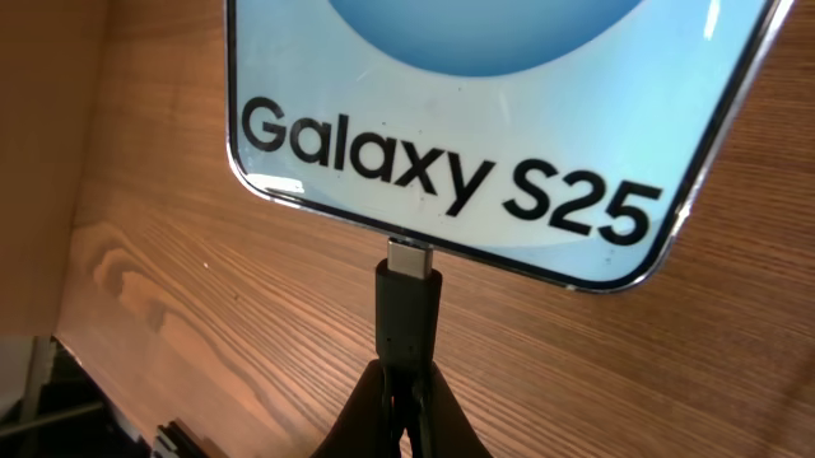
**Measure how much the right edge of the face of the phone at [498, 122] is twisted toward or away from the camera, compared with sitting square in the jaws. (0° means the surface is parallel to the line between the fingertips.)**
17° toward

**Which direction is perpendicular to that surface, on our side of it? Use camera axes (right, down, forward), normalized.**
x=-0.29, y=0.27, z=-0.92

